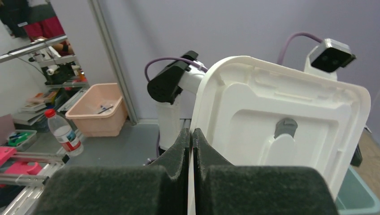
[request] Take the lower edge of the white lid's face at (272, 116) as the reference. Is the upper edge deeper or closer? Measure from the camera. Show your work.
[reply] Normal (right, down, forward): x=0.17, y=0.28, z=-0.95
Result: closer
